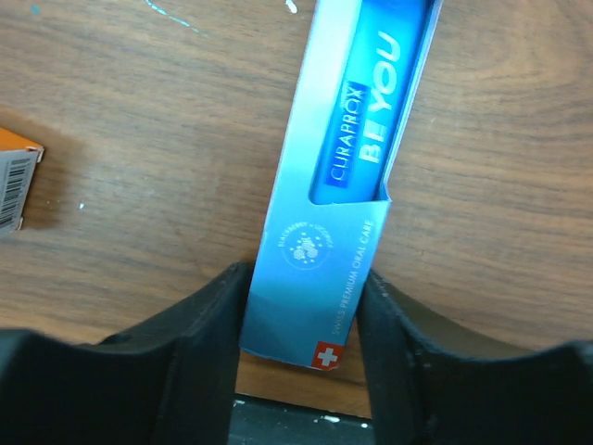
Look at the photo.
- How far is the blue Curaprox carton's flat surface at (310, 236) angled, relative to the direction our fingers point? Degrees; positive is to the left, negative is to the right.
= -1
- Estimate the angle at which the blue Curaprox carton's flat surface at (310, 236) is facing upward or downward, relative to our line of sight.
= down by 16°
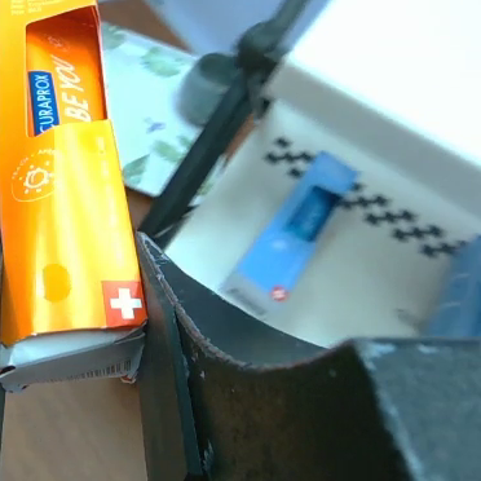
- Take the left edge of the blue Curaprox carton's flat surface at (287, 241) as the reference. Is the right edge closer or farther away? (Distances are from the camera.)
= farther away
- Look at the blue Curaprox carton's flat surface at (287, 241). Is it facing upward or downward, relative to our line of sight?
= up
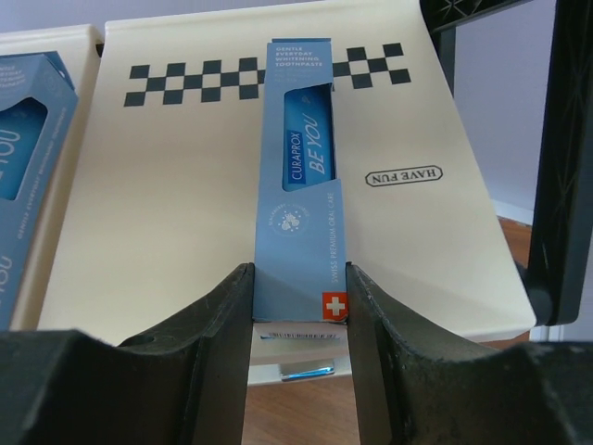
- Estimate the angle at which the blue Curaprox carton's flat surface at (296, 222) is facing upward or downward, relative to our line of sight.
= up by 28°
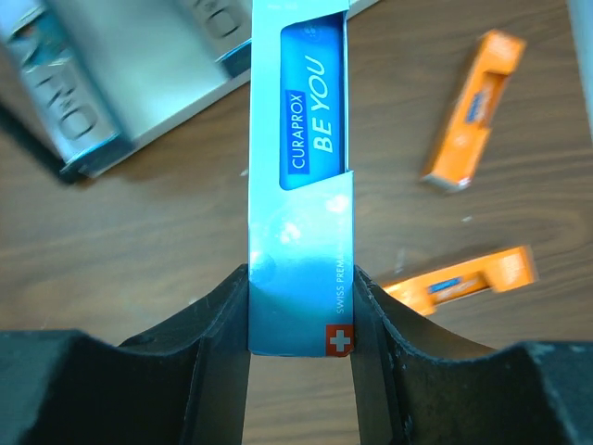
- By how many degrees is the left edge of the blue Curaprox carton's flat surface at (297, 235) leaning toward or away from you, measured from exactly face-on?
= 0°
